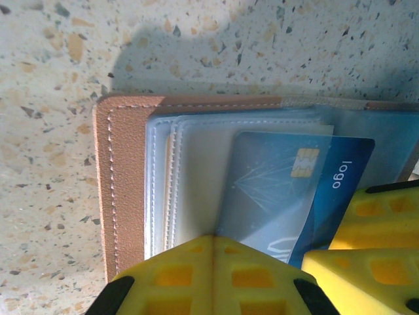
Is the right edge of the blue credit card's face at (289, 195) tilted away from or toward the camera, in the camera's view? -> away from the camera
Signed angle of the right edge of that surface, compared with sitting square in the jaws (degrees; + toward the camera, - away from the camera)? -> -14
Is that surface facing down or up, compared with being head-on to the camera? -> down
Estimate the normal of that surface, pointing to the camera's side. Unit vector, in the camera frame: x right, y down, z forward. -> [0.22, 0.44, -0.87]
